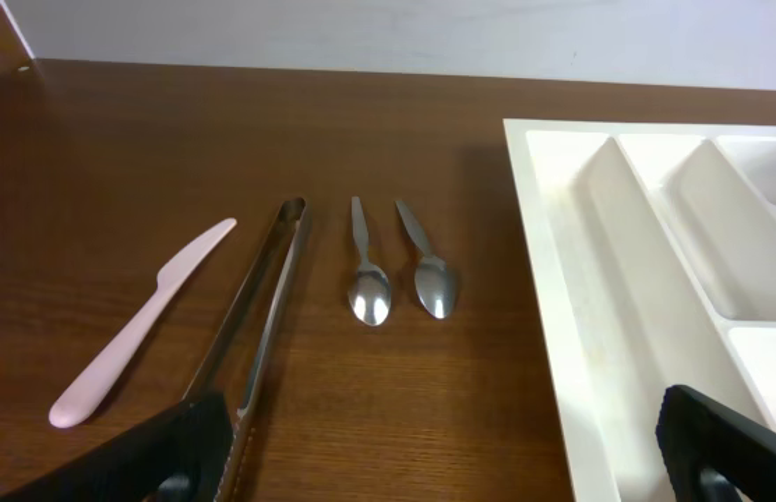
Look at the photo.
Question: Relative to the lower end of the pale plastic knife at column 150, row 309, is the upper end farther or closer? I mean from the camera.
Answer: farther

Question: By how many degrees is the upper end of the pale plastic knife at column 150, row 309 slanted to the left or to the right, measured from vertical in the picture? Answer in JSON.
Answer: {"direction": "right", "degrees": 38}

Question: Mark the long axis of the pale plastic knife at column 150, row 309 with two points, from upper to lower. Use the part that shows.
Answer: column 224, row 213 and column 58, row 427

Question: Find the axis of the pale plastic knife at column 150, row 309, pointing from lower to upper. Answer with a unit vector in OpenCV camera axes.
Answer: (0.20, -0.66, 0.72)

